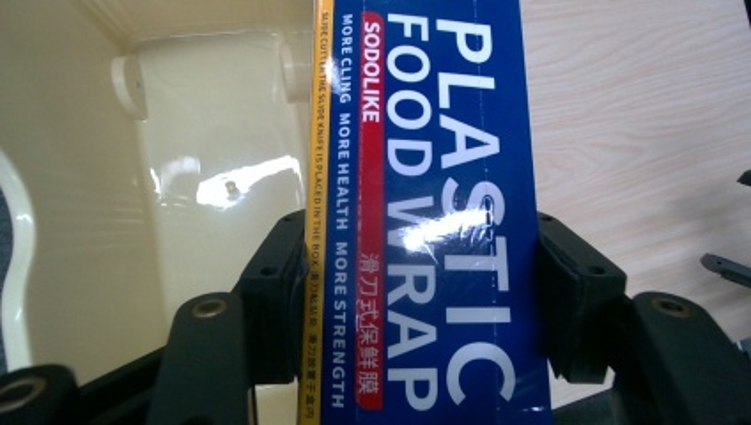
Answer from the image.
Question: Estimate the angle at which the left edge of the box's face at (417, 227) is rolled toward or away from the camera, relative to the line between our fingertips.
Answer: 5 degrees toward the camera.

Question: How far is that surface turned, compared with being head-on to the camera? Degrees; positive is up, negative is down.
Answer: 11

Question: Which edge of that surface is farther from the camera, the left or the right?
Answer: The right edge.

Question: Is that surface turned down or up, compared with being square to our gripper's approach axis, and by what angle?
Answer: 30 degrees up.

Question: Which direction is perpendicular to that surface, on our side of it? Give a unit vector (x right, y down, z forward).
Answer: x=0.10, y=-0.22, z=-0.97

